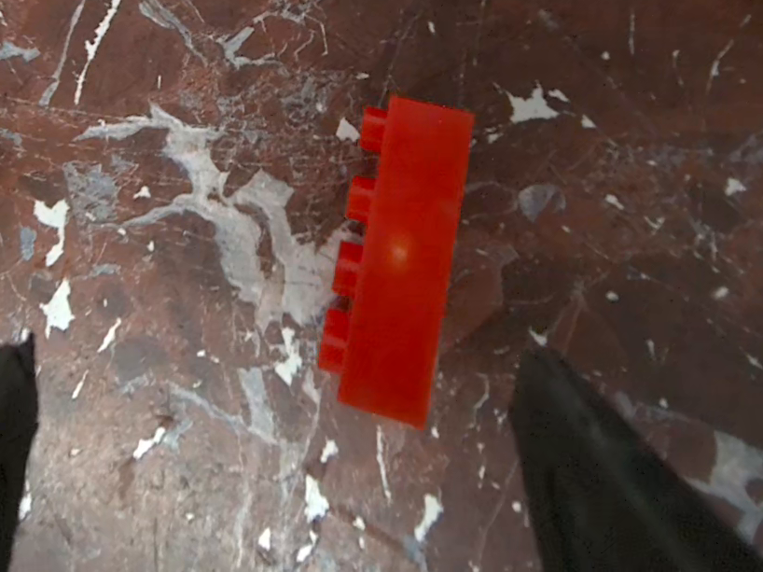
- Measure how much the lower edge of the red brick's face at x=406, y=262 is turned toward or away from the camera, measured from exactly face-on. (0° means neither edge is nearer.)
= away from the camera by 9 degrees
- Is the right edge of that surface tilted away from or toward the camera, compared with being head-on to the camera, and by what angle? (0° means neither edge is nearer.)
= away from the camera by 4 degrees
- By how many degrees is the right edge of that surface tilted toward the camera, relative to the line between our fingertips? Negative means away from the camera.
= 8
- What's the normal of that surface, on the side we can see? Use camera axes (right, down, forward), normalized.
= x=0.04, y=0.19, z=-0.98
